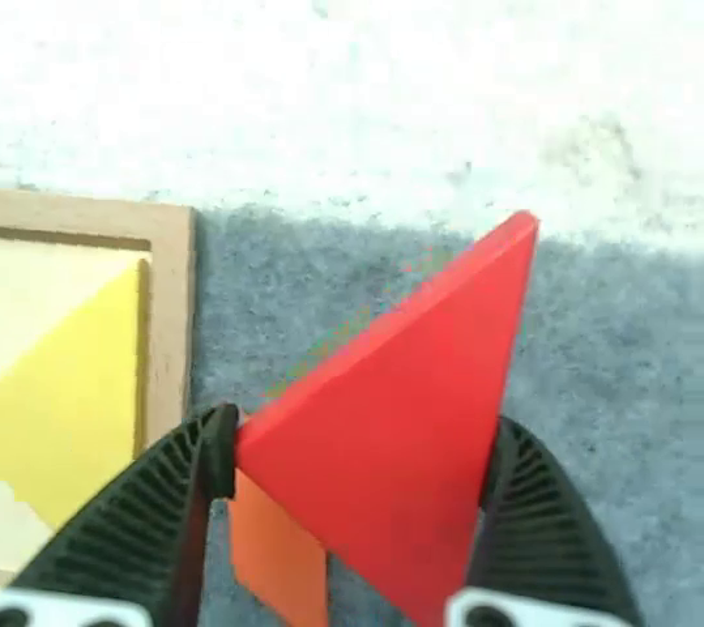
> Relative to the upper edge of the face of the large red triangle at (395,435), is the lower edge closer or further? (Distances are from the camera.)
Further
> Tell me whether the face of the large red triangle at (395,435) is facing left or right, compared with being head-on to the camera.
Right
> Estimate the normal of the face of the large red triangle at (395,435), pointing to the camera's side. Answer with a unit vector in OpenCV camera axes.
[0.09, 0.40, -0.91]
